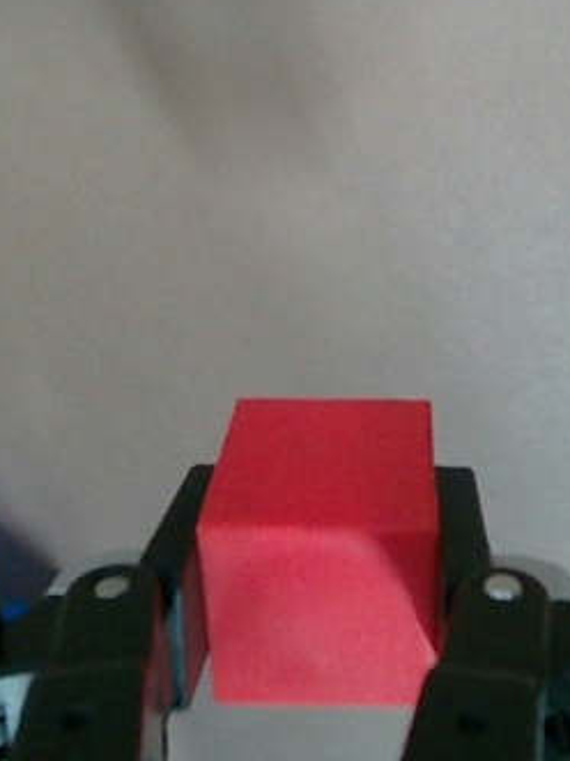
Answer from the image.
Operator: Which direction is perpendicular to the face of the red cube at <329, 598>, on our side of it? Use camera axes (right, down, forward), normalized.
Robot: (-0.11, 0.40, -0.91)
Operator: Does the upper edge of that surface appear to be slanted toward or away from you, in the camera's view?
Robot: toward me
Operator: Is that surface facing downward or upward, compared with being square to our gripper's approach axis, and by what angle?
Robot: 9 degrees downward
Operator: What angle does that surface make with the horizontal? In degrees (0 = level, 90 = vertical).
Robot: 7 degrees
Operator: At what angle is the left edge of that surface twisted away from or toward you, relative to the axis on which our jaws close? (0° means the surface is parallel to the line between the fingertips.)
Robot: 0 degrees
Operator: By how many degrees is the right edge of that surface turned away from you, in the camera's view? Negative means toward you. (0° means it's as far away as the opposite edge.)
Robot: -4
